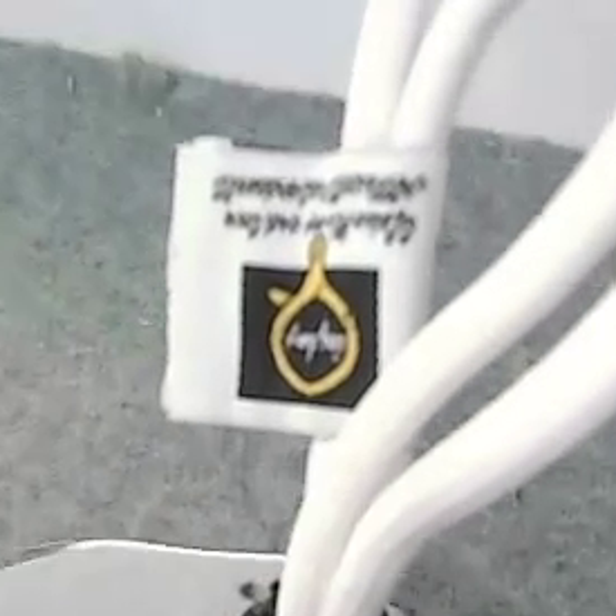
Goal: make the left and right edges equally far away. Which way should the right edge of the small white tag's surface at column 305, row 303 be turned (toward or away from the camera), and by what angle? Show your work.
Normal (right, down, forward): (-0.34, 0.03, -0.94)
Result: Turn it away from the camera by 20°
